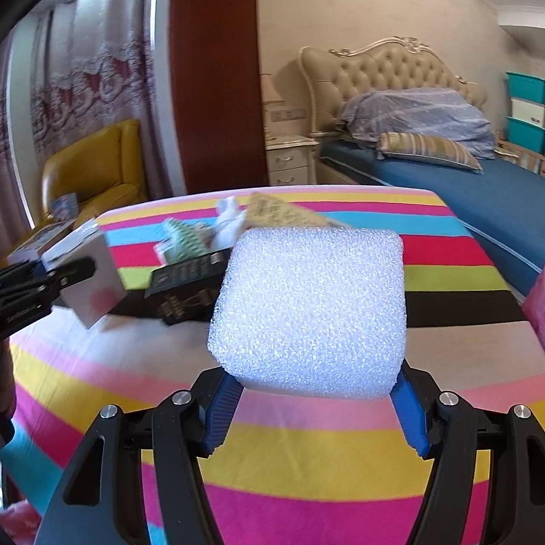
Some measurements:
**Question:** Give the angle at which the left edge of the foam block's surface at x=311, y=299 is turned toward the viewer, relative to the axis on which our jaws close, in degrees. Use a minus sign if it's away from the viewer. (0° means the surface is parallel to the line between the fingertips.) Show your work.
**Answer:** Normal (right, down, forward): x=-0.23, y=-0.53, z=-0.82
Line between the fingertips: x=0.99, y=0.00, z=-0.16
Result: -5

